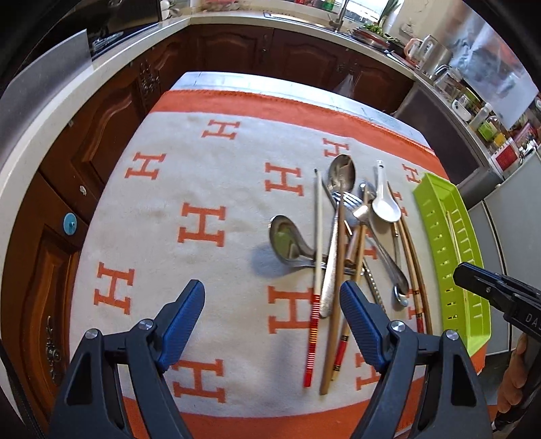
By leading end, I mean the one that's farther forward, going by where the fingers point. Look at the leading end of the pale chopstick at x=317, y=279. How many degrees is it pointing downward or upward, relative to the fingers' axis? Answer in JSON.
{"direction": "up", "degrees": 48}
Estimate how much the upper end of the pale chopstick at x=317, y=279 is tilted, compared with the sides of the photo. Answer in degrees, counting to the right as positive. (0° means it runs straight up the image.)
3
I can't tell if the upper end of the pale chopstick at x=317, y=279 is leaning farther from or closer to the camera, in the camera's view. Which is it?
Farther.
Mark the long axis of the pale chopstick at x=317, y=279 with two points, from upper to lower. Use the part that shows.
x=318, y=169 and x=306, y=387
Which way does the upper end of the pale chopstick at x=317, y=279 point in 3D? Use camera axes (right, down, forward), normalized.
[0.12, -0.86, 0.50]
